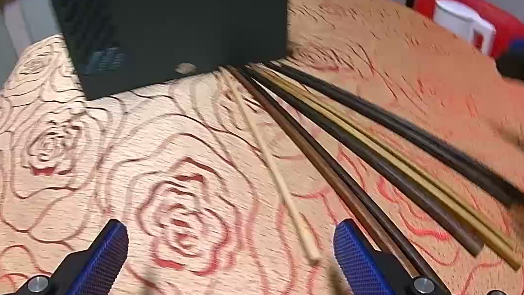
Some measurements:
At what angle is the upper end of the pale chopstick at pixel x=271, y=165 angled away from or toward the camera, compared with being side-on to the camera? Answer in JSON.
{"direction": "away", "degrees": 47}
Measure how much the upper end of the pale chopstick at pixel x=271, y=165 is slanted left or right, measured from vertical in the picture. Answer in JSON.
{"direction": "left", "degrees": 26}
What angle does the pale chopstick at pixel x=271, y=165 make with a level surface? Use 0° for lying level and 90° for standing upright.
1 degree
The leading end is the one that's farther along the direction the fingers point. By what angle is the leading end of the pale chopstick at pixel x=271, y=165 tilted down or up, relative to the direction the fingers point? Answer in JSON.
{"direction": "up", "degrees": 26}
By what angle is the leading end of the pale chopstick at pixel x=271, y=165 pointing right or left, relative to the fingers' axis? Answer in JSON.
{"direction": "left", "degrees": 15}
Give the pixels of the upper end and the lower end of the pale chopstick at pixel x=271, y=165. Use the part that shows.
x=222, y=67 and x=318, y=263
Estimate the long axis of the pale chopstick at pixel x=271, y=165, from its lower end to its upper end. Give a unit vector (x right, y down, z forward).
(-0.32, -0.64, 0.69)
